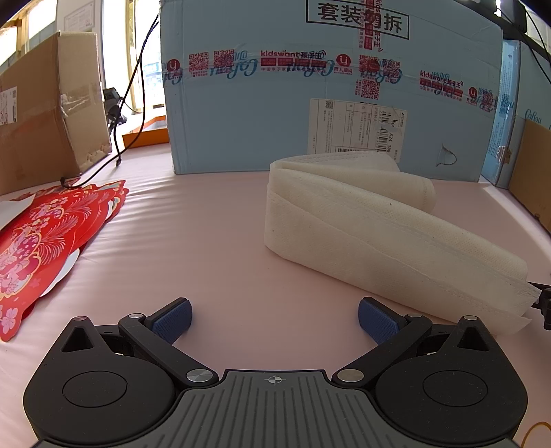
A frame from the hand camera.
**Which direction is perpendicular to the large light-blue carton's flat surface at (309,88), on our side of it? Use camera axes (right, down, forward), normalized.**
[0.01, 0.54, -0.84]

